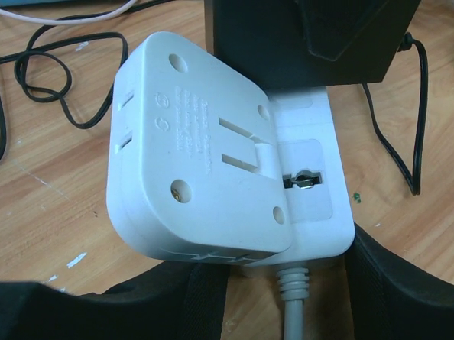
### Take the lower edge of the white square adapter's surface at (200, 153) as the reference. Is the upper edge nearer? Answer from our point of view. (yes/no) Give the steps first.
Normal (right, down, forward): (0.64, -0.41, -0.64)
Result: No.

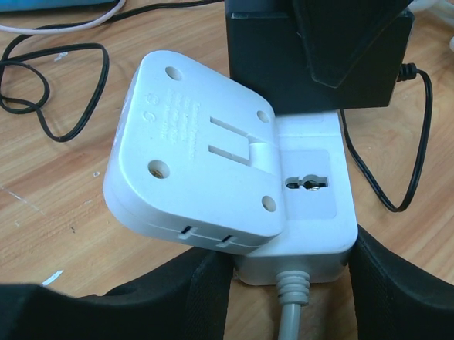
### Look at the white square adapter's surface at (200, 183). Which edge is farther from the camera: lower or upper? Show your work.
Normal (right, down, forward): (0.48, -0.51, -0.71)
Result: Upper.

